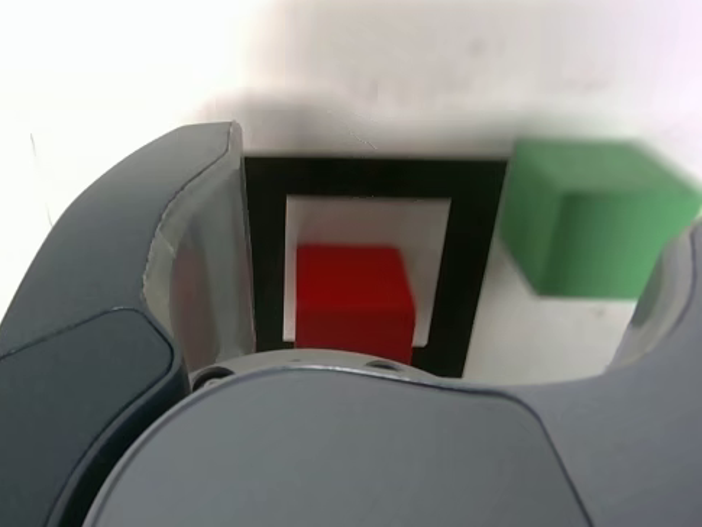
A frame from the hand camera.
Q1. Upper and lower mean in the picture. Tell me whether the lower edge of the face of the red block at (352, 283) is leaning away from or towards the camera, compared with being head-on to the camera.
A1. towards the camera

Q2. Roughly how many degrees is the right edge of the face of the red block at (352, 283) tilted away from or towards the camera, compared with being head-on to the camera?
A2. away from the camera by 5 degrees

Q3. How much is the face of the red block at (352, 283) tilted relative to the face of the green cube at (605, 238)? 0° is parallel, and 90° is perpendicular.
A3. 89 degrees

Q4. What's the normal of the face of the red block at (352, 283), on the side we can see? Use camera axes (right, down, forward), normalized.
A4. (0.04, -0.82, -0.57)

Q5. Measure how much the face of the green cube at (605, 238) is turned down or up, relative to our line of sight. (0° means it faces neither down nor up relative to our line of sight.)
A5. down by 33 degrees

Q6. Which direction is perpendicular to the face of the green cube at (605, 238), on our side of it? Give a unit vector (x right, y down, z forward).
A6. (0.05, 0.56, -0.83)

